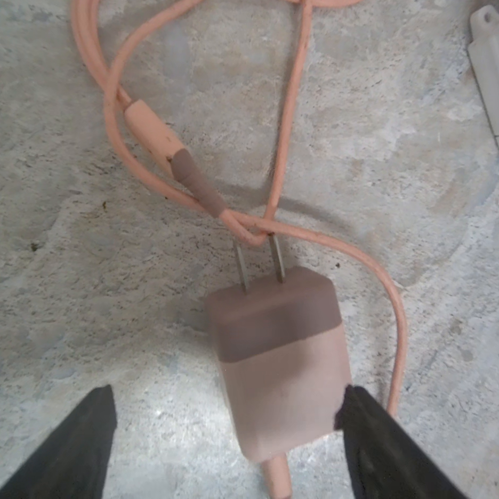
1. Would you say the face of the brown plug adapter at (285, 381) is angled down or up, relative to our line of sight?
down
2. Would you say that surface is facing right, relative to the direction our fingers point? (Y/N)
Y
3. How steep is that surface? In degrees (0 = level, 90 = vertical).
1 degree
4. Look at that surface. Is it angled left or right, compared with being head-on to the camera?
right
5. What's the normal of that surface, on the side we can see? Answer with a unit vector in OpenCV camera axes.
[0.27, 0.15, -0.95]
